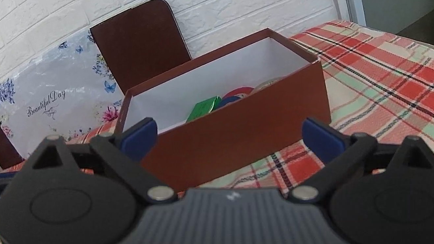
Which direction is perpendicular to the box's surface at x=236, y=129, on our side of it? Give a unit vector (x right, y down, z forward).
[0.20, 0.57, -0.80]
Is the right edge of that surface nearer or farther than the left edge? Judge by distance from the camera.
farther
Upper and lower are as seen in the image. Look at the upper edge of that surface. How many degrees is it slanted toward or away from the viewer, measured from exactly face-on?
toward the viewer by 37°
